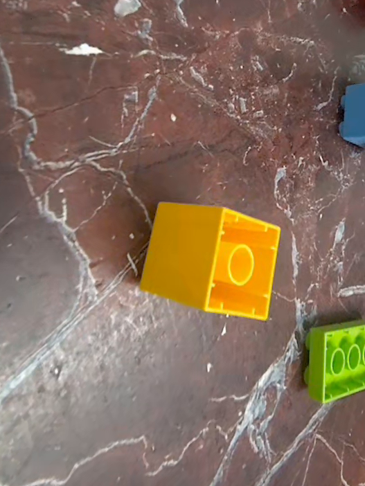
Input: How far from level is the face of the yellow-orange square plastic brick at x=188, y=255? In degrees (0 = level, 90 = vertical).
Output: 89 degrees
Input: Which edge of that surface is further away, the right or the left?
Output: the left edge
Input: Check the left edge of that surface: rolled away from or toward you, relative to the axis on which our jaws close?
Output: away from me
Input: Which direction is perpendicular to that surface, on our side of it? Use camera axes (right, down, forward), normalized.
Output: (-0.75, -0.15, -0.65)
